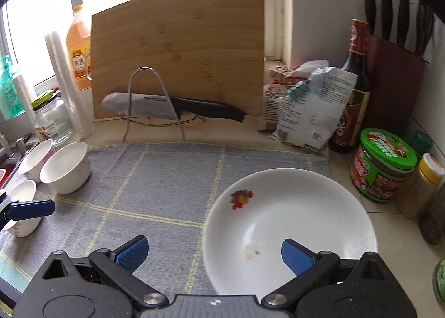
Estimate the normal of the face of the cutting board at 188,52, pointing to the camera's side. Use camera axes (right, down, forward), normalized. [-0.15, 0.34, -0.93]
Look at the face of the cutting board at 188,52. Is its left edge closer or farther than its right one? farther
